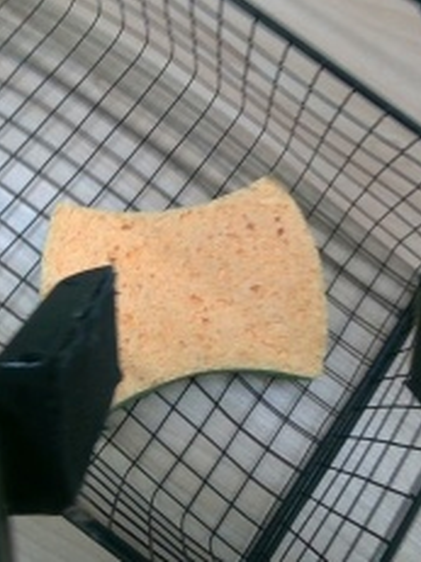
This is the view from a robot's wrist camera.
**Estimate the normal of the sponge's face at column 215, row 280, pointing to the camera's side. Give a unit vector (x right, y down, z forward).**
x=0.08, y=-0.24, z=-0.97

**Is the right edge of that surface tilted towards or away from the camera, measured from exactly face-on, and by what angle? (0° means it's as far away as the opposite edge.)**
Away from the camera by 5 deg

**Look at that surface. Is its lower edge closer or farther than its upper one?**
Closer

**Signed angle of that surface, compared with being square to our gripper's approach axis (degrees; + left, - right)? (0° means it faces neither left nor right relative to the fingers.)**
-6

